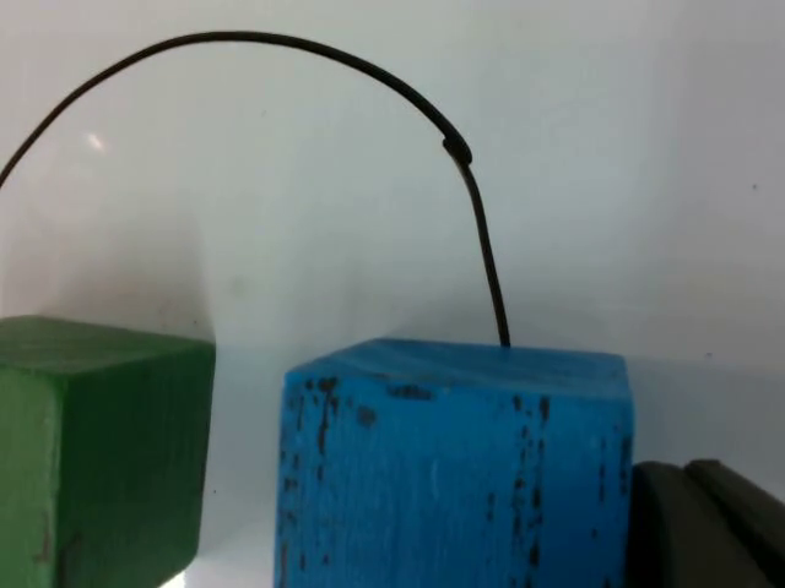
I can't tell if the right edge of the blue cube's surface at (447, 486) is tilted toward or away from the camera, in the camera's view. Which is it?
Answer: toward the camera
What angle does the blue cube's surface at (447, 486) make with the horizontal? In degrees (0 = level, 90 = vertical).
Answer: 2°
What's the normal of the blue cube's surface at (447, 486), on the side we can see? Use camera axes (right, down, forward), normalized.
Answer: [-0.24, -0.02, -0.97]
